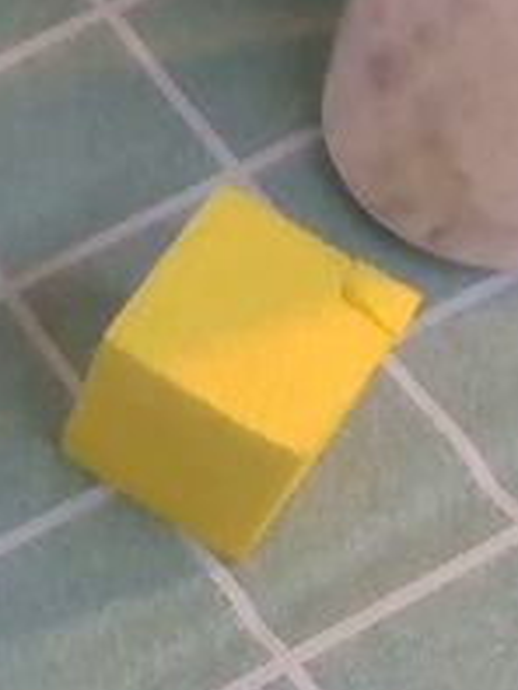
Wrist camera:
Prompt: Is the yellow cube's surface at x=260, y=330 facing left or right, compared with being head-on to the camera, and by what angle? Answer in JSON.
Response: {"direction": "right", "degrees": 17}

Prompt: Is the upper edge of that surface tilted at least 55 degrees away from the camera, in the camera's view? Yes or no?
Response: No.

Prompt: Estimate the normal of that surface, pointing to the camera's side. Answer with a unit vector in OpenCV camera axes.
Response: (0.25, -0.52, -0.82)

